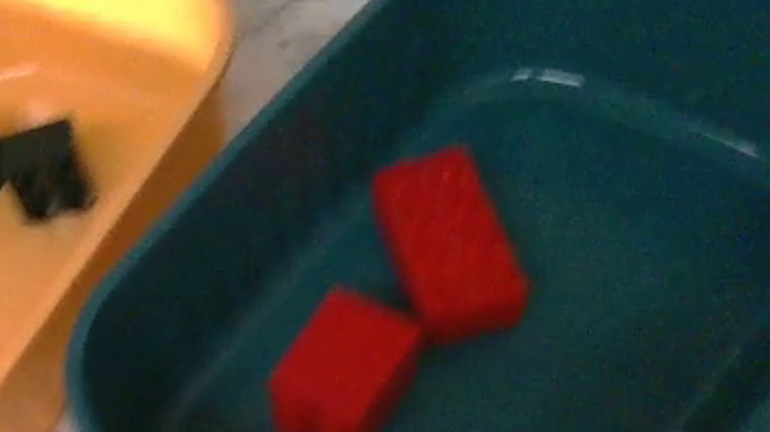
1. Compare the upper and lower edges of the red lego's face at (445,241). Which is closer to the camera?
lower
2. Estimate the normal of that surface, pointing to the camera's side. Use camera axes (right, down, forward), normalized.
(-0.02, -0.60, -0.80)
